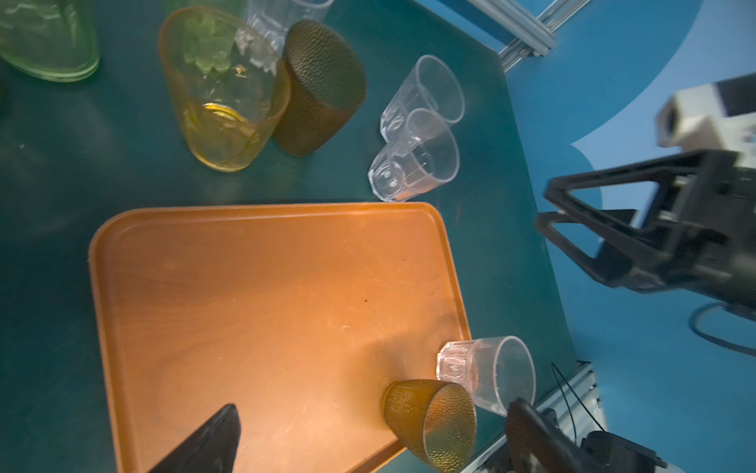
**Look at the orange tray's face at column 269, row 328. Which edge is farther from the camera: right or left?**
right

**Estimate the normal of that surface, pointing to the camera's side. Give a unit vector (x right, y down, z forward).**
x=0.55, y=-0.26, z=-0.79

